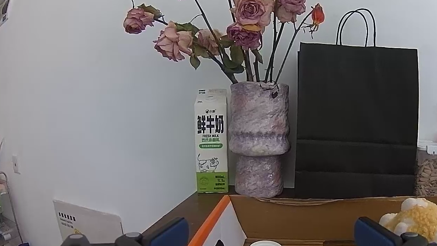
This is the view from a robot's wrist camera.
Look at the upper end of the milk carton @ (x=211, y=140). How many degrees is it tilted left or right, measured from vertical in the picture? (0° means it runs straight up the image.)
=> left by 1 degree
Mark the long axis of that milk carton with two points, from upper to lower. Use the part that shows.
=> (x=210, y=88) and (x=212, y=193)
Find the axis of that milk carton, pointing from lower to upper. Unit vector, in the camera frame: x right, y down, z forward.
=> [-0.01, -1.00, -0.02]
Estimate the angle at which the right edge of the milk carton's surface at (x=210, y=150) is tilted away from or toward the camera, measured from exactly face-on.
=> toward the camera by 7 degrees
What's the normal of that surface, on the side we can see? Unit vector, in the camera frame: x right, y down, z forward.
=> [-0.10, 0.03, -0.99]
